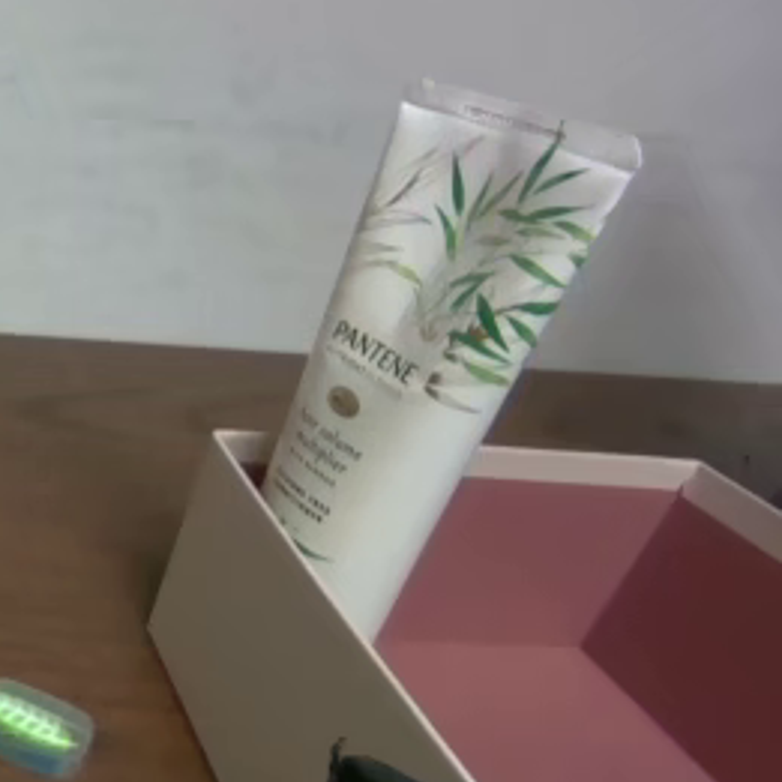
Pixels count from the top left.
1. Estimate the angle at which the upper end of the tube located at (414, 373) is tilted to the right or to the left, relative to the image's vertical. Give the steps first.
Ends: upper (529, 98); lower (312, 615)
Result: to the right by 23°
